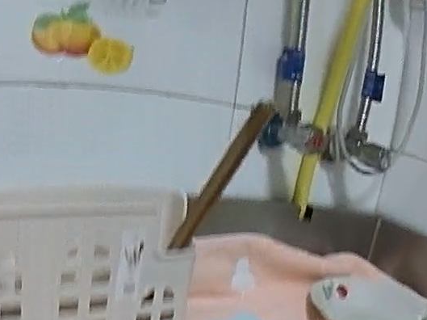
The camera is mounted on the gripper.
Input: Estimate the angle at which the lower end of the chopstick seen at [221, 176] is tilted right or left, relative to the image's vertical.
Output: 33 degrees left
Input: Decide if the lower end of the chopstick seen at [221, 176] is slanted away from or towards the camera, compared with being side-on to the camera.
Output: away
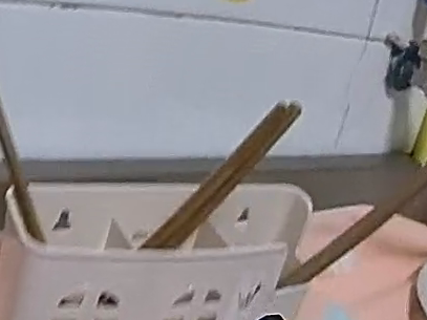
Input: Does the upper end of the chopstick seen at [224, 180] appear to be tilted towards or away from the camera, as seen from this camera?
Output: towards
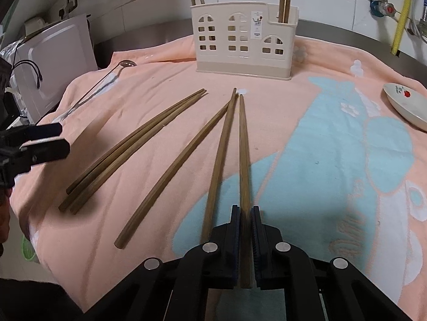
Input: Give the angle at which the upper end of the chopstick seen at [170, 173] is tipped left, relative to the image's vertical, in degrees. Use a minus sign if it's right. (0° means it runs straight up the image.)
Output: -38
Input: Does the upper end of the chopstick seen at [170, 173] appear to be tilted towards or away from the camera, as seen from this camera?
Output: away
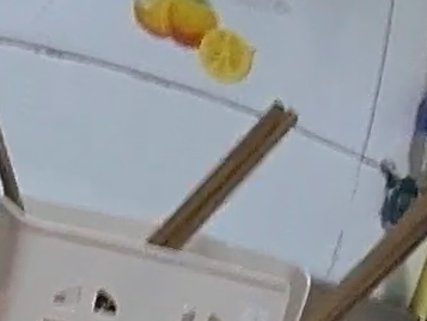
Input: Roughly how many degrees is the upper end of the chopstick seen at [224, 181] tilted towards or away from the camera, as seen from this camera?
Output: 1 degree away
